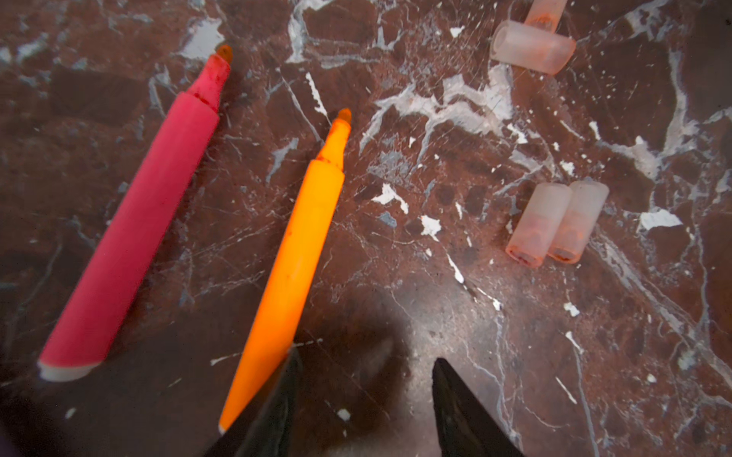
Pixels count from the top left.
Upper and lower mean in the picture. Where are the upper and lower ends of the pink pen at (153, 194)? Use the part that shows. (229, 46) and (58, 381)
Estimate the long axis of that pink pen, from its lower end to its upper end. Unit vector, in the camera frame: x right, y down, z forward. x=0.37, y=-0.92, z=0.15
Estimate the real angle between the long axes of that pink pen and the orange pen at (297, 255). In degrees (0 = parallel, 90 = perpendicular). 3°
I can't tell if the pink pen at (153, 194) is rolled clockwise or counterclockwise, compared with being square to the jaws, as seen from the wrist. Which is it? clockwise
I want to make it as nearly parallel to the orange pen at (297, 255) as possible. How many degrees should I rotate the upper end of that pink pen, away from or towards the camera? turn it away from the camera by 3°
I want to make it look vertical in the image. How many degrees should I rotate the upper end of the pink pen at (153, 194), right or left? turn it left by 27°
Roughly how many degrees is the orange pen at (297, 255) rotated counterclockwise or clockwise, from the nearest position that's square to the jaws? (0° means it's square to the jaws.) clockwise by 23°
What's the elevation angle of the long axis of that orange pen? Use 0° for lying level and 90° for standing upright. 2°
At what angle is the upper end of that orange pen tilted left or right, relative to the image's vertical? right by 19°
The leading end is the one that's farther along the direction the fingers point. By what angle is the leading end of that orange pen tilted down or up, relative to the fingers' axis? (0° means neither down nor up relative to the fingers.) up by 53°
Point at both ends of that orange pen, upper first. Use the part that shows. (349, 109) and (233, 435)
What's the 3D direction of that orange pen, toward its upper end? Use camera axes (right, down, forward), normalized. x=0.31, y=-0.93, z=0.17
